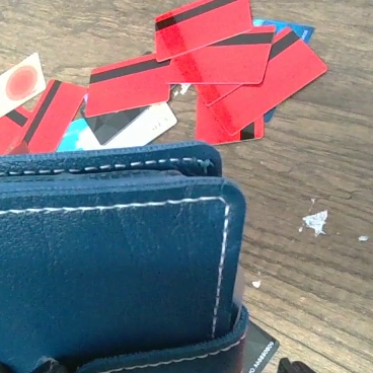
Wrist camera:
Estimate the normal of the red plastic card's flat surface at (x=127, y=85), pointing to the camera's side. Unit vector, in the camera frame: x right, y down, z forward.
x=-0.34, y=-0.38, z=-0.86

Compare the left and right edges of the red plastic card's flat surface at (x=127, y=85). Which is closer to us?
right

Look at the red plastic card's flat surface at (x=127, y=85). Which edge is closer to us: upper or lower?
lower

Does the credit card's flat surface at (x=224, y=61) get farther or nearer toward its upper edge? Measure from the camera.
farther

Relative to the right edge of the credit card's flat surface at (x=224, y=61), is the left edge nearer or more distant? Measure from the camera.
more distant

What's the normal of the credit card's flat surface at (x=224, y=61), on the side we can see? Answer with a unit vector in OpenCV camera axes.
x=-0.34, y=-0.38, z=-0.86

